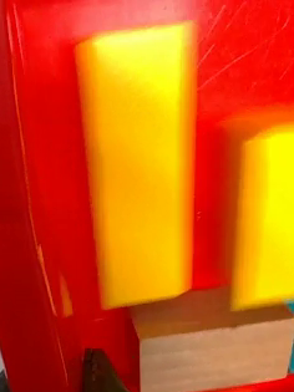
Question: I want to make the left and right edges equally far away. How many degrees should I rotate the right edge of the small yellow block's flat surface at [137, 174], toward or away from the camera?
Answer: turn it 11° toward the camera

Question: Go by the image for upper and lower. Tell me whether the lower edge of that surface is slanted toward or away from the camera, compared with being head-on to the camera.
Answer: away

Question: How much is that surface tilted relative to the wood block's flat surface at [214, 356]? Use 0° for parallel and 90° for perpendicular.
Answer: 4°

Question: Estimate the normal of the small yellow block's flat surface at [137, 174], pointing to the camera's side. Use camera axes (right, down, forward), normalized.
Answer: (0.20, 0.27, -0.94)

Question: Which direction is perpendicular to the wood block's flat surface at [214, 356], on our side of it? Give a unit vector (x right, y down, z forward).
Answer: (0.24, 0.32, -0.92)

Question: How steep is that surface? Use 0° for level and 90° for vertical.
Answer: 9°

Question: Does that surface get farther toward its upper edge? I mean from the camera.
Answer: no

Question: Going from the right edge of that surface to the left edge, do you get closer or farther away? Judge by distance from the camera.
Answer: closer

